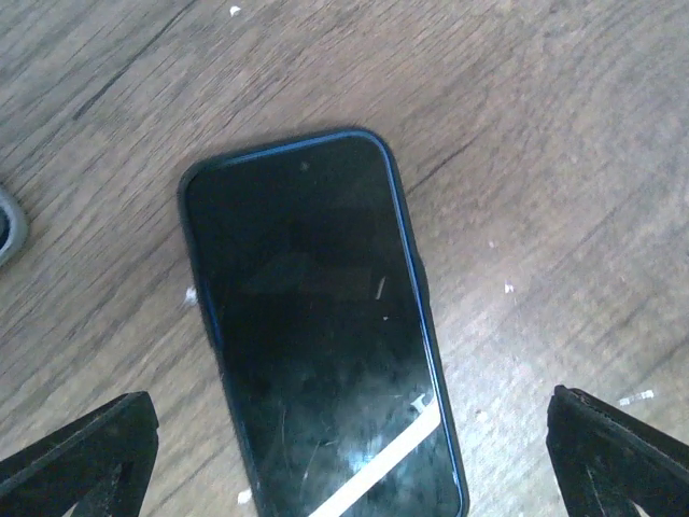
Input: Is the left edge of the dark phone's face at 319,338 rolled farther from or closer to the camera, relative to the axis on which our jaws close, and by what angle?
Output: Closer to the camera by 3°.
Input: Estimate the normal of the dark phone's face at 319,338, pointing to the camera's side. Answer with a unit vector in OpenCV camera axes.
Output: (0.04, 0.05, -1.00)
